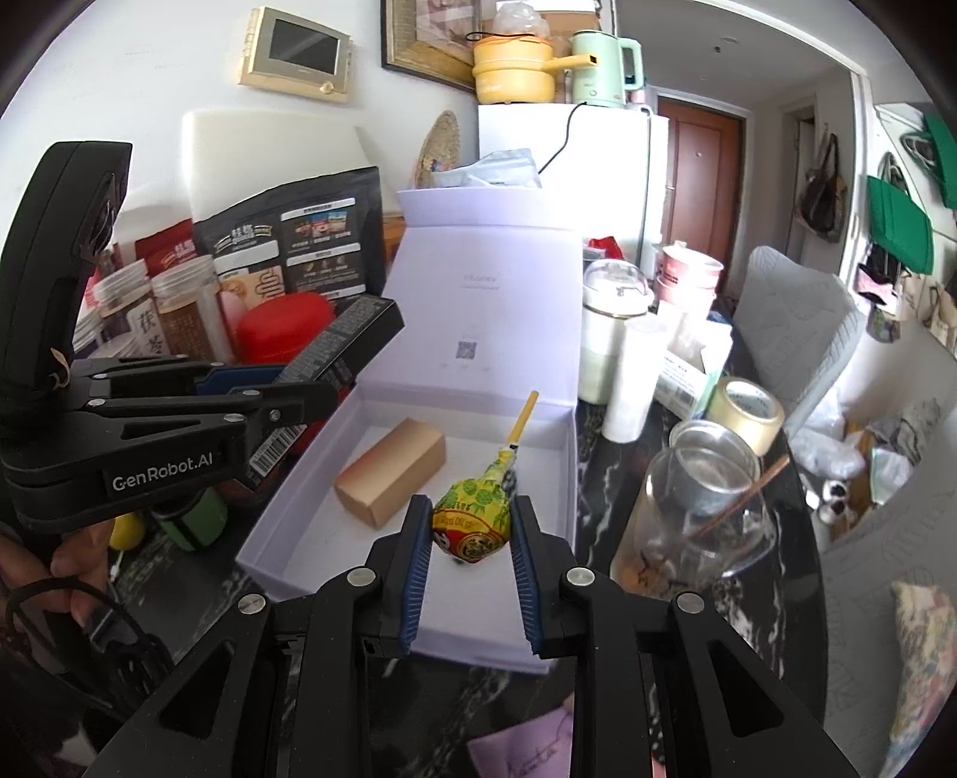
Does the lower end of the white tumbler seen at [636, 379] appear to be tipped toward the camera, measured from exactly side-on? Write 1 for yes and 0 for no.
0

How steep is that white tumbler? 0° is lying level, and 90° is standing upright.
89°.

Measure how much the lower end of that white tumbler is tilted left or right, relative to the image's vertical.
15° left.

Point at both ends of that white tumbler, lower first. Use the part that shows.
[617, 443] and [651, 314]

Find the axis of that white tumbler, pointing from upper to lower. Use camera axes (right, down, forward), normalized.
x=-0.01, y=0.83, z=0.56

